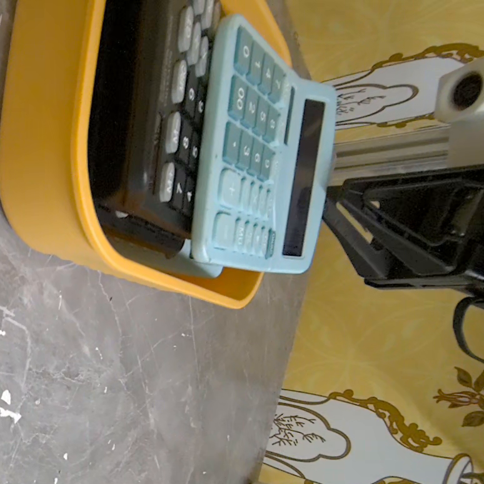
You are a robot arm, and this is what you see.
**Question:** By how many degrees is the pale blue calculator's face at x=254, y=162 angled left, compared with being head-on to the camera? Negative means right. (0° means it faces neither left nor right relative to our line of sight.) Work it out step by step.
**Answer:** Normal (right, down, forward): (0.93, 0.01, -0.36)
Result: -69

